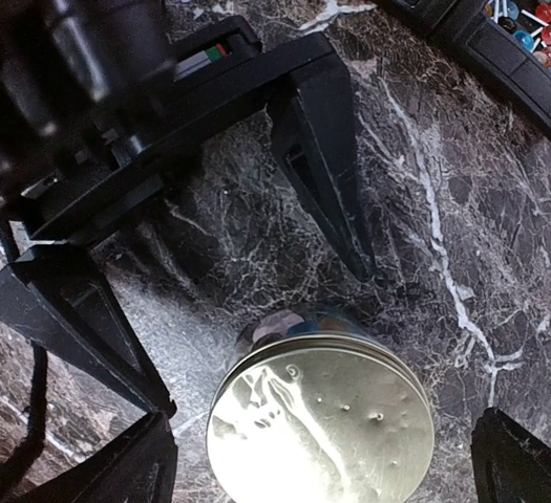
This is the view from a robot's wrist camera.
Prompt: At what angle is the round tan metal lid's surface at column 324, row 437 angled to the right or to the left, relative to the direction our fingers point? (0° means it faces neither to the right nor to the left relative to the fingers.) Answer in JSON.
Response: {"direction": "right", "degrees": 3}

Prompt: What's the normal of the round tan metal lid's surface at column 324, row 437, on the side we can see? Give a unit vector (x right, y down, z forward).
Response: (-0.10, 0.02, -1.00)

